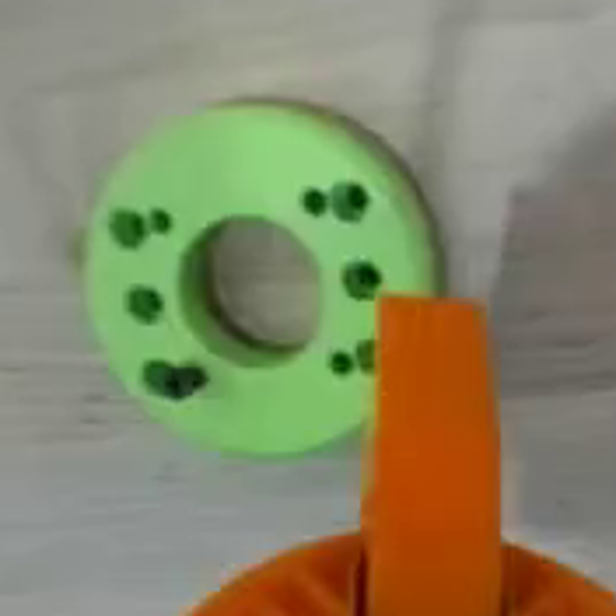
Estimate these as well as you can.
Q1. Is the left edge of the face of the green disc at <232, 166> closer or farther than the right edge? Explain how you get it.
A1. Normal (right, down, forward): [-0.25, 0.21, -0.95]
Result: farther

